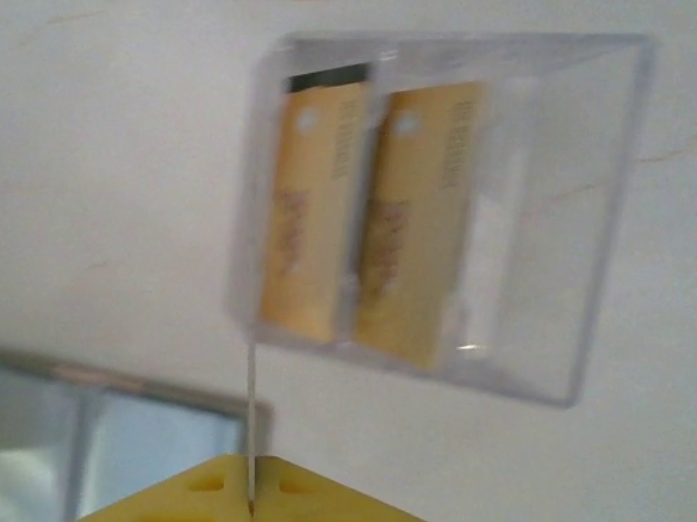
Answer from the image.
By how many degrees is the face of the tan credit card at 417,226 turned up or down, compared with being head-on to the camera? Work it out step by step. Normal (right, down, forward): x=-0.58, y=-0.02, z=-0.81
Result: 5 deg up
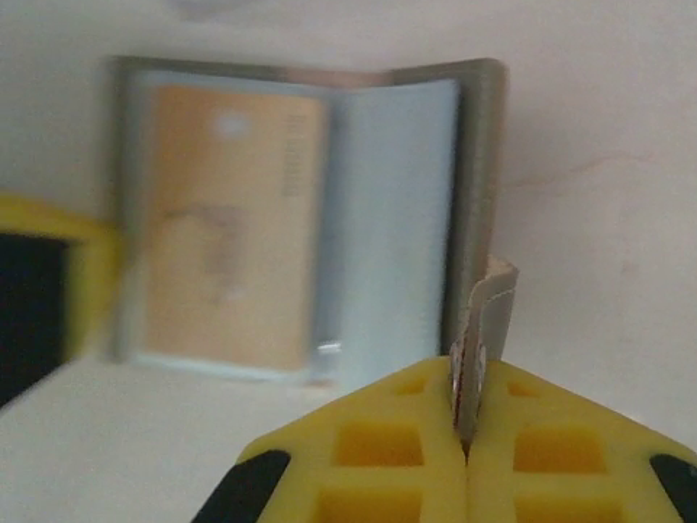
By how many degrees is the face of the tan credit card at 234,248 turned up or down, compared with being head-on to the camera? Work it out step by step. Normal (right, down, forward): x=-0.10, y=0.28, z=-0.95
Result: 15 deg down
